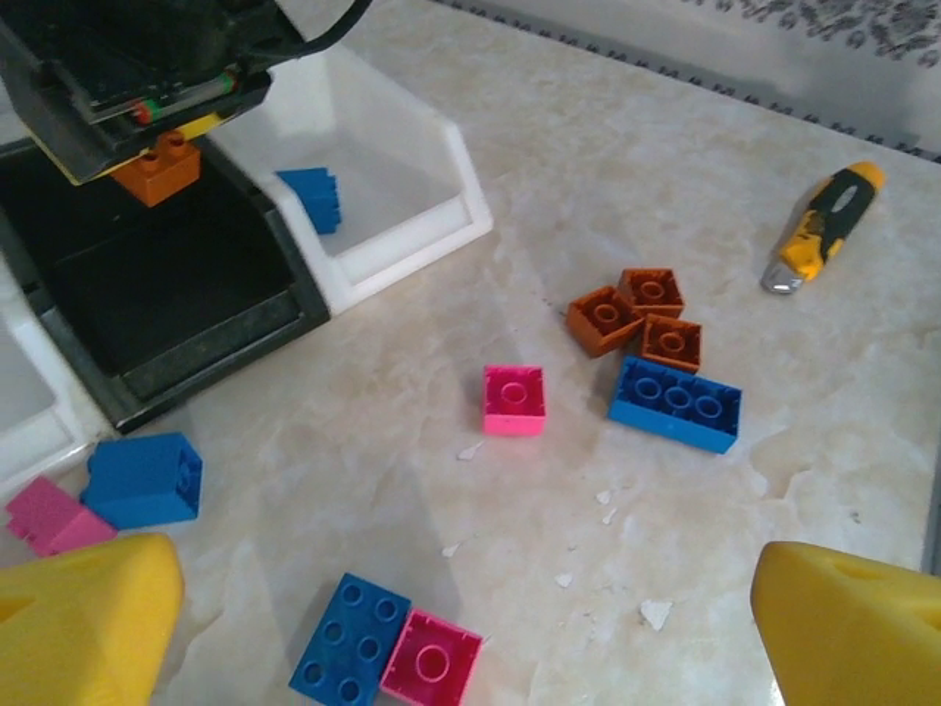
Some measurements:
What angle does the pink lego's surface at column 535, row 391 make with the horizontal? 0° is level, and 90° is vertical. 4 deg
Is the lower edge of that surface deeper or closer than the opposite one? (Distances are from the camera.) closer
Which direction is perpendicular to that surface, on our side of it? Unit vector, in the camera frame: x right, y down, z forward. (-0.02, -0.56, -0.83)
